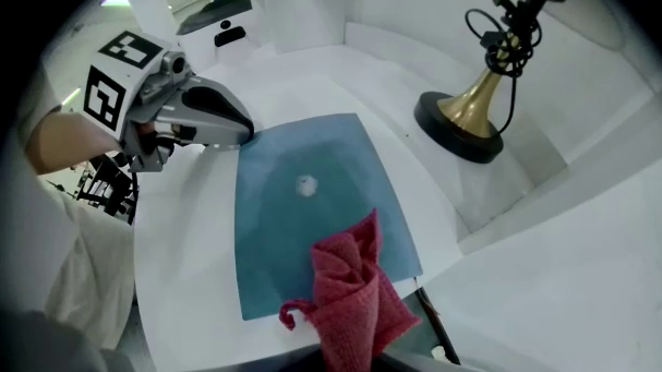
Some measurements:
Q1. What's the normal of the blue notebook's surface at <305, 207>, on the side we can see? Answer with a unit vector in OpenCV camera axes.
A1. x=-0.04, y=-0.62, z=-0.78

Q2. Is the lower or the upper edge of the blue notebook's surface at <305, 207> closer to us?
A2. lower

